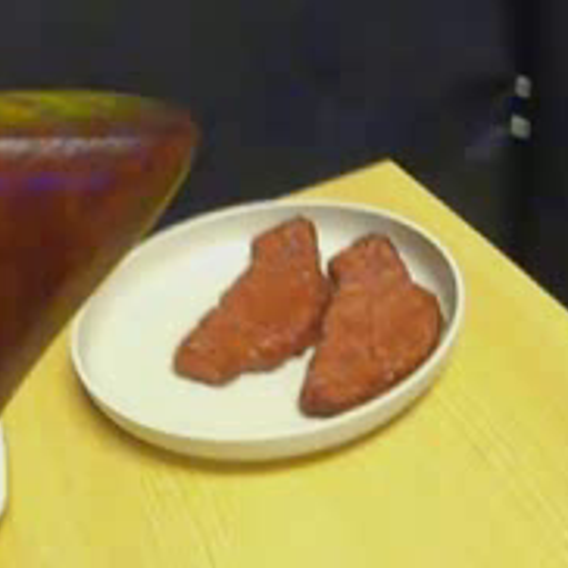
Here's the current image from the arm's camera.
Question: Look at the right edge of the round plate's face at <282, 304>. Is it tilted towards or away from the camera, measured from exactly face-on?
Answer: towards the camera

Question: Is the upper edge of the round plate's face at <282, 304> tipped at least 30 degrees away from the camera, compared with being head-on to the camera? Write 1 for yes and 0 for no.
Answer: 1

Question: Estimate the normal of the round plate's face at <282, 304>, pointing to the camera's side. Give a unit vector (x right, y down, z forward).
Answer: x=-0.21, y=-0.72, z=-0.66

